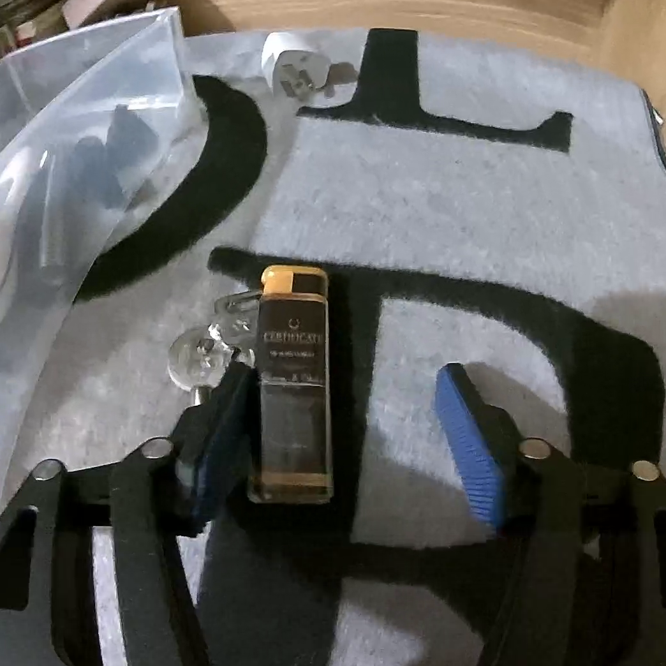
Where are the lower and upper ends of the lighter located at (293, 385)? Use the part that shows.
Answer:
(292, 503) and (297, 265)
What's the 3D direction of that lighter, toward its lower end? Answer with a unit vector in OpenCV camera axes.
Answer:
[0.02, 0.90, -0.44]
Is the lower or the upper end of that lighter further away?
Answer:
upper
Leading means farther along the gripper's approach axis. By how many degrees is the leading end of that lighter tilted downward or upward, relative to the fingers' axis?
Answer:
up by 41°
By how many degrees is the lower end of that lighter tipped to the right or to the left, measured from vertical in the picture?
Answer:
left by 1°
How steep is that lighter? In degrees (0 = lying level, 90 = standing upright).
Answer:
1°
